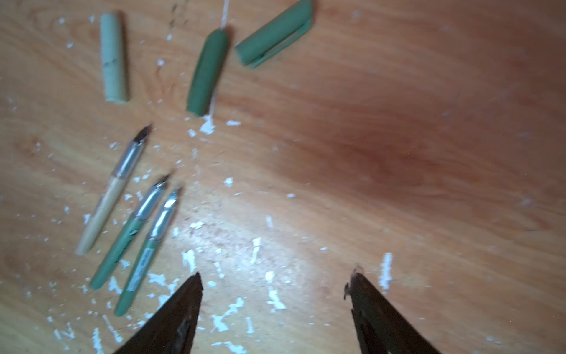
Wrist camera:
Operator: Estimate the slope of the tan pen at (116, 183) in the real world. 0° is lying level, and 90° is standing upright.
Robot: 2 degrees
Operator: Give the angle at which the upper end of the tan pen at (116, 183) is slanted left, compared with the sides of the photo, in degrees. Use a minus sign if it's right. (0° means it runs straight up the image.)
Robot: -28
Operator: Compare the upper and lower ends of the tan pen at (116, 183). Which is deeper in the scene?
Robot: Lower
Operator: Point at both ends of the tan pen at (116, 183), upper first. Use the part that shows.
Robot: (147, 124) and (79, 255)
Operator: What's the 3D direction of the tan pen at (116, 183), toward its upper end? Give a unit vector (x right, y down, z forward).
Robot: x=0.56, y=-0.82, z=-0.13
